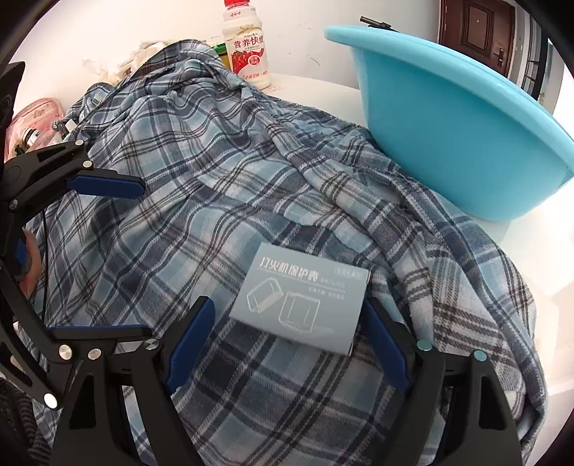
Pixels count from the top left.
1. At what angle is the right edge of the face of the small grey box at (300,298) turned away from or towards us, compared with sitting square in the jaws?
towards us by 7°
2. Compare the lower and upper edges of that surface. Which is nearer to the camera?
the lower edge
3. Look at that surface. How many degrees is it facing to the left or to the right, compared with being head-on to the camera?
to the left by 3°
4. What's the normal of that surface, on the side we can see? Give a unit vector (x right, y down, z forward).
(-0.11, -0.54, -0.84)
